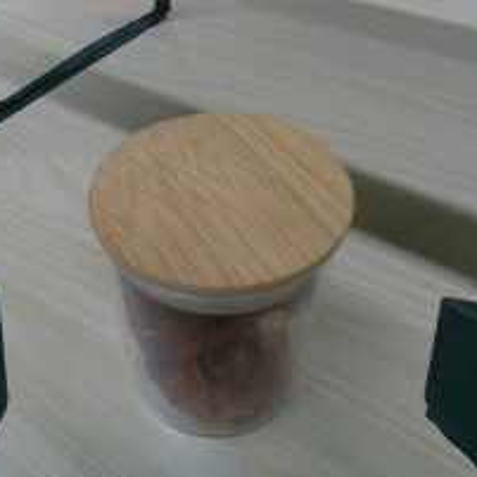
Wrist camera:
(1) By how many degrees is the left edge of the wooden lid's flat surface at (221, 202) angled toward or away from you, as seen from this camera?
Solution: 1° toward me.
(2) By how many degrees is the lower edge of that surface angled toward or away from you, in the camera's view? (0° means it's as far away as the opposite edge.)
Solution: 48° toward me.
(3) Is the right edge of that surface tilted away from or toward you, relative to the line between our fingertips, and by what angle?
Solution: 4° toward me.
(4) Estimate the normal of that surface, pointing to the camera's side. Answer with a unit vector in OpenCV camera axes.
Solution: (0.04, -0.69, -0.72)
